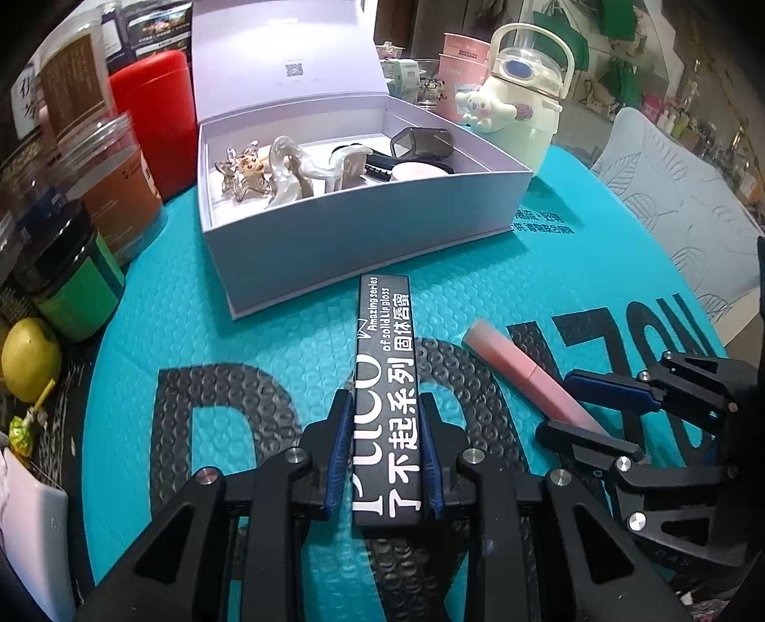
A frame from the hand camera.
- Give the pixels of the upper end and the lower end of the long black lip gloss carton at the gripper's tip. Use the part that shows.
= (379, 274) and (391, 527)
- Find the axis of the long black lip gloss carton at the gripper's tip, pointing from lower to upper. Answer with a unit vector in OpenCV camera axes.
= x=-0.04, y=-0.78, z=0.63
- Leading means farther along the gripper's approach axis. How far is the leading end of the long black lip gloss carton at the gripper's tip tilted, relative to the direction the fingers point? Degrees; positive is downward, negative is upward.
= -38
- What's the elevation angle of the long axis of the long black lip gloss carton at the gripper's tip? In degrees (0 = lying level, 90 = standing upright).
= 2 degrees.
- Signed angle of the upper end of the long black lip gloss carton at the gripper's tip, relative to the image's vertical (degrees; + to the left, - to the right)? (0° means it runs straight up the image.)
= 3
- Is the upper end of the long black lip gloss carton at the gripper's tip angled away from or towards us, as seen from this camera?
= Away from us.
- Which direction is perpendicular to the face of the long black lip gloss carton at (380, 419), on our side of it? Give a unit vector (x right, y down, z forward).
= x=0.06, y=-0.62, z=-0.78
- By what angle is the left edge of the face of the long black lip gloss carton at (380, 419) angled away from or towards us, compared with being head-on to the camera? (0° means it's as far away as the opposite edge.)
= 3 degrees towards us.
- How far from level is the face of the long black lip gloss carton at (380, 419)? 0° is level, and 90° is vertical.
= 3 degrees.
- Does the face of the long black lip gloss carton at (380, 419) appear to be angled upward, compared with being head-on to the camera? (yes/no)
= Yes.
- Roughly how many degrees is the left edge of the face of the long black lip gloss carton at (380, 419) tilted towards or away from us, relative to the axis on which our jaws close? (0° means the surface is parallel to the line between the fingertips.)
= 2 degrees towards us.
